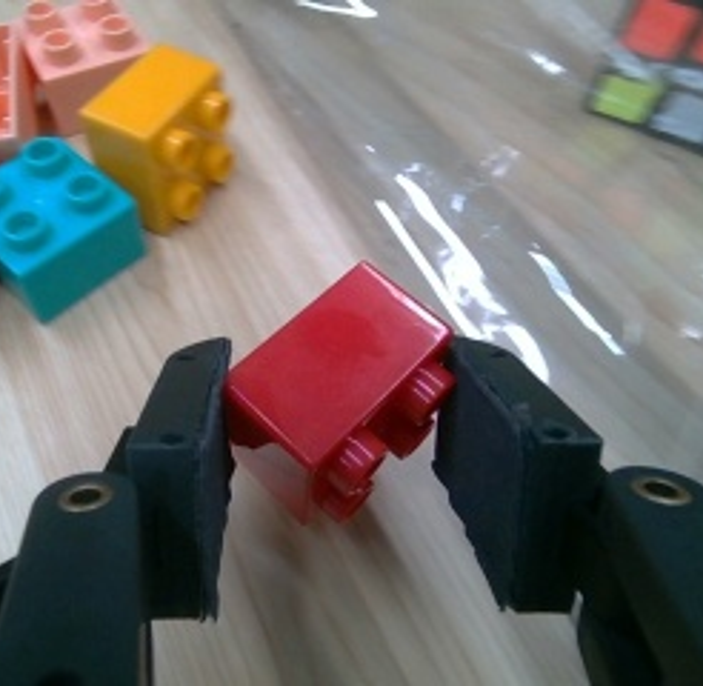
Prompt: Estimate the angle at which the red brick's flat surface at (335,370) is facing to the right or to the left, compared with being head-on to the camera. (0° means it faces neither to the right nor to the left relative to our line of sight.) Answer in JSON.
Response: {"direction": "none", "degrees": 0}

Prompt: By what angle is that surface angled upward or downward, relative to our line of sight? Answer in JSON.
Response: {"direction": "up", "degrees": 32}

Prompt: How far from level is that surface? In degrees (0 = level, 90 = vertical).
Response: 7 deg

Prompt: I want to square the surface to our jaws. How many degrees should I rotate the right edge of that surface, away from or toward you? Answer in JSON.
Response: {"turn": "away", "degrees": 5}

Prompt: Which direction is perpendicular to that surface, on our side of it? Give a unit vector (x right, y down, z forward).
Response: (0.02, -0.56, -0.83)

